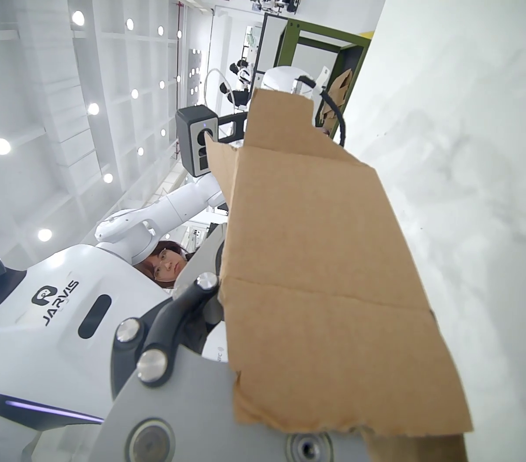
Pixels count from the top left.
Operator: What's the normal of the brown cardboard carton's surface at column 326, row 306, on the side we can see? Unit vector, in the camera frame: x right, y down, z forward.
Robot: x=0.12, y=-0.59, z=-0.80
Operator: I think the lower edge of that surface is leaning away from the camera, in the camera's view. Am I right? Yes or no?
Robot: no
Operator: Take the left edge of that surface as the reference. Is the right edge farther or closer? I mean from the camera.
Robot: farther
